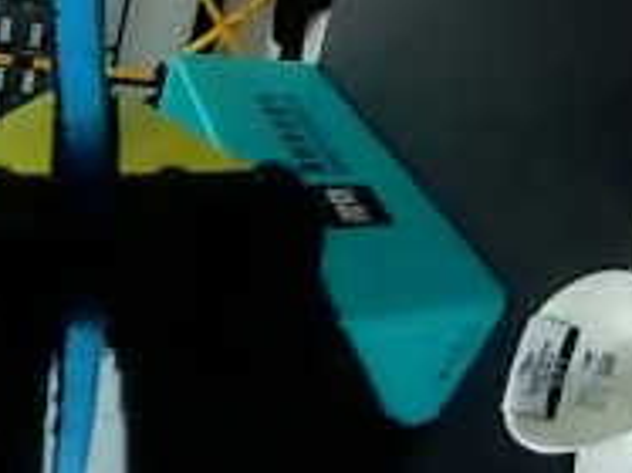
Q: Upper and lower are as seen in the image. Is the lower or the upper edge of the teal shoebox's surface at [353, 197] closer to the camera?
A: lower
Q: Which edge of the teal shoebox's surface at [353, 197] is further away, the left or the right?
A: right
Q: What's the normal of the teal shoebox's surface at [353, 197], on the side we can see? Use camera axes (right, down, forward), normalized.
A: (0.28, -0.78, -0.55)
